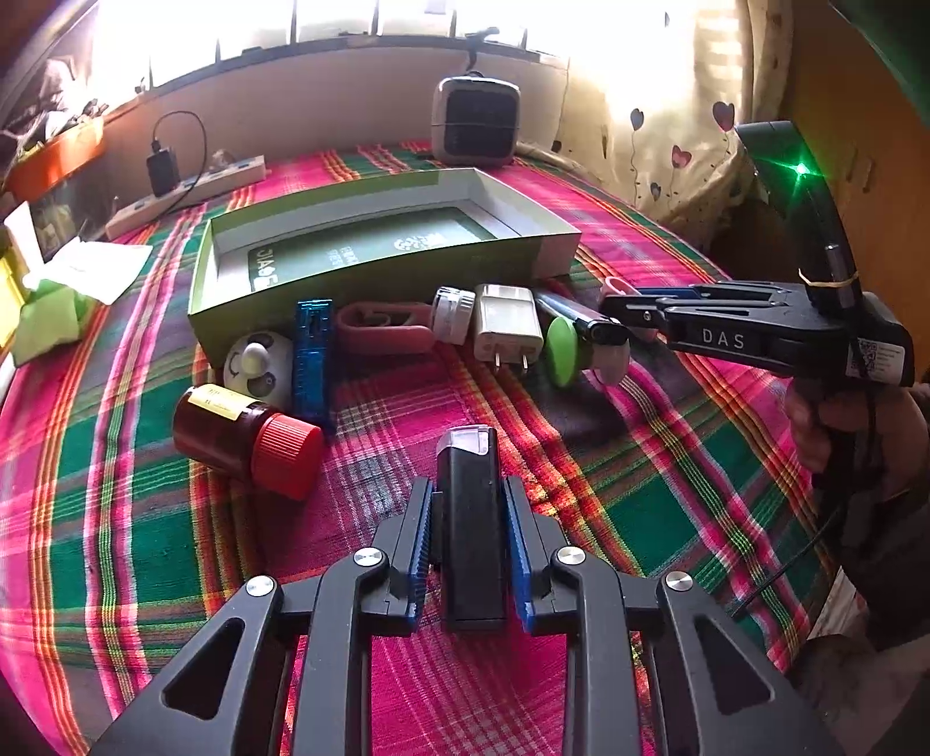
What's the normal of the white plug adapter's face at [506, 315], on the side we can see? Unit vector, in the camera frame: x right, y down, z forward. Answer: [0.11, -0.64, -0.76]
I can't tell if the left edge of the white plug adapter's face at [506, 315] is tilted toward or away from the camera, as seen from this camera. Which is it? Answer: Toward.
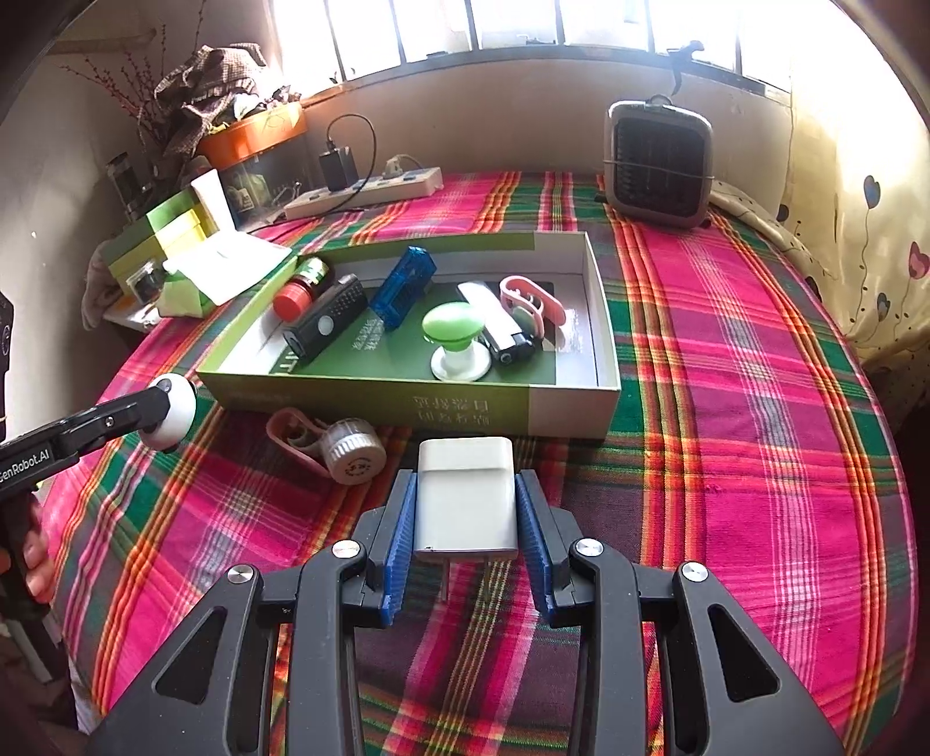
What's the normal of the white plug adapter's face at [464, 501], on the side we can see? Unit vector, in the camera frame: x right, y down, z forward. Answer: [-0.06, -0.57, -0.82]
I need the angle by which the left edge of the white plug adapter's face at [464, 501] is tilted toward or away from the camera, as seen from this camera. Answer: 4° away.
